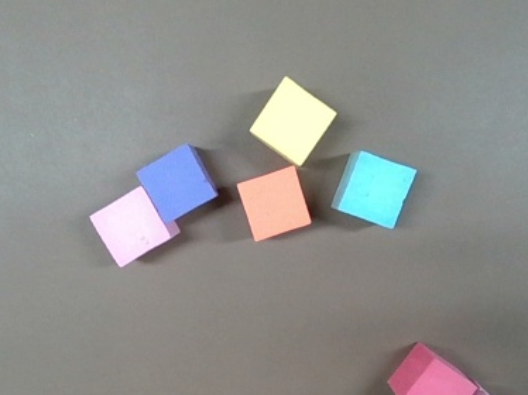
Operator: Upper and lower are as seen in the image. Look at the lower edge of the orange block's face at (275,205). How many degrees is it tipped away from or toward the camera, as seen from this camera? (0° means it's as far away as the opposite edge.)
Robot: 2 deg away from the camera
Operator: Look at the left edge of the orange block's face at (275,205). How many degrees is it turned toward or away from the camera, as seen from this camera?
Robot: 1 deg toward the camera
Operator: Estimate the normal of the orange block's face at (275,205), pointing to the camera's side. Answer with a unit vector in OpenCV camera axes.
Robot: (0.00, 0.02, -1.00)
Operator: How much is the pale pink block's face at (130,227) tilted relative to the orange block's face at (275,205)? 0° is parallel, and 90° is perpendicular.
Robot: 1 deg
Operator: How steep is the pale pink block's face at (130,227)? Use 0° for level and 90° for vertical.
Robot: 0 deg
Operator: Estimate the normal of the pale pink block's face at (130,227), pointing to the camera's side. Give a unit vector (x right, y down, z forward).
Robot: (0.01, 0.03, -1.00)
